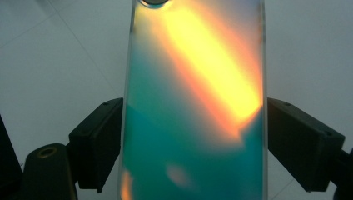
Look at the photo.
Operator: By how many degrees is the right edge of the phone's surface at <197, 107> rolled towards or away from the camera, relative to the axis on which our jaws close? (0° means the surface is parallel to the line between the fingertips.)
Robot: Towards by 1°.
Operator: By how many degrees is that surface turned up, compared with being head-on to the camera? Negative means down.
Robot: 3
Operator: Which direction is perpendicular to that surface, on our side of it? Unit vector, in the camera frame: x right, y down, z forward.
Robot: x=-0.02, y=-0.09, z=-1.00
